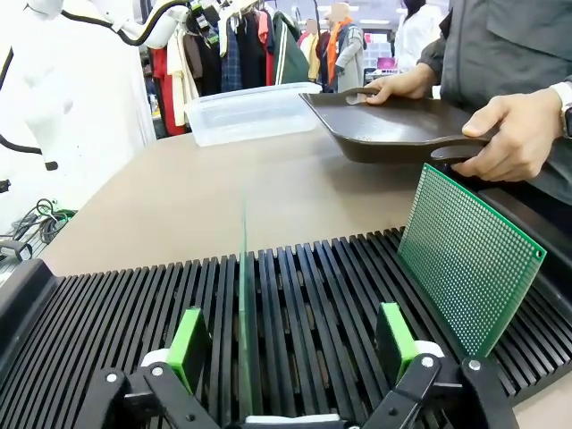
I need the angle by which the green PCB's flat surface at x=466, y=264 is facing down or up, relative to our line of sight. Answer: Up by 1 degree.
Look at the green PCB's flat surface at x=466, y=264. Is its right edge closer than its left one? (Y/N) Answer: Y
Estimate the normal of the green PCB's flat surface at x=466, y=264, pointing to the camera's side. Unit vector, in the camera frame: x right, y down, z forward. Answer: [-0.98, -0.07, -0.17]
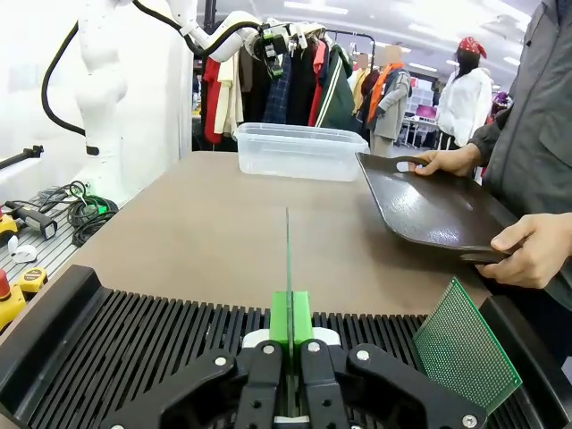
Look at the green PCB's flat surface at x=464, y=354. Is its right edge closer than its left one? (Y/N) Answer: Y
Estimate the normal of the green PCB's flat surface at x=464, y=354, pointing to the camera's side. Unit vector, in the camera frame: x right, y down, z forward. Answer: [-0.95, -0.29, -0.11]
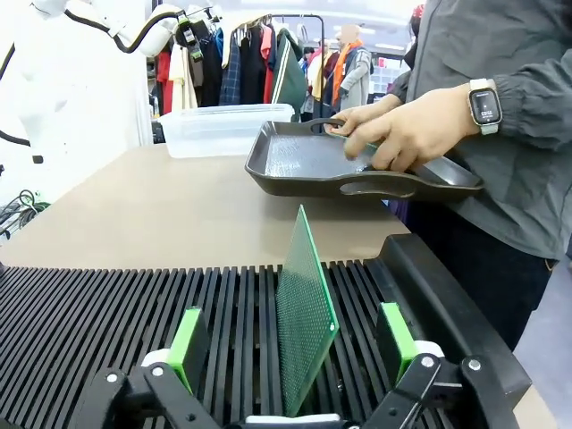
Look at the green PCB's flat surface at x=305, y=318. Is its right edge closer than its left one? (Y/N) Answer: Y
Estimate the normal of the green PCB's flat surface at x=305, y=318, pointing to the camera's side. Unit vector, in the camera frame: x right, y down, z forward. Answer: [-0.97, -0.18, -0.15]
